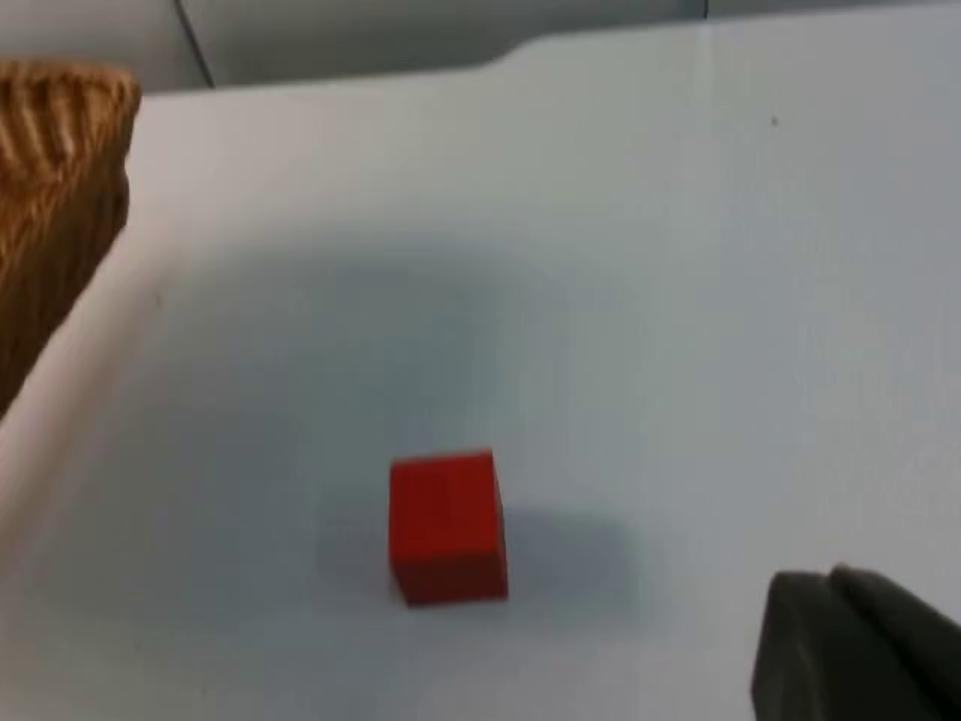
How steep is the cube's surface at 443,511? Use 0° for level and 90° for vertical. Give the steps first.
Normal (right, down, forward): [-0.15, -0.61, -0.78]
Up: [-0.14, -0.62, -0.77]
Result: 1 deg
